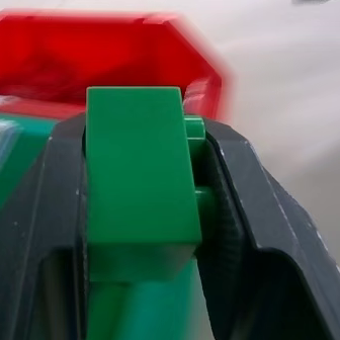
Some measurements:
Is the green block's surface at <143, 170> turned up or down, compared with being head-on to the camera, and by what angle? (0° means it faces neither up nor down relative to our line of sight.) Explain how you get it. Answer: Normal (right, down, forward): x=0.10, y=-0.39, z=-0.91
Result: 23 degrees up
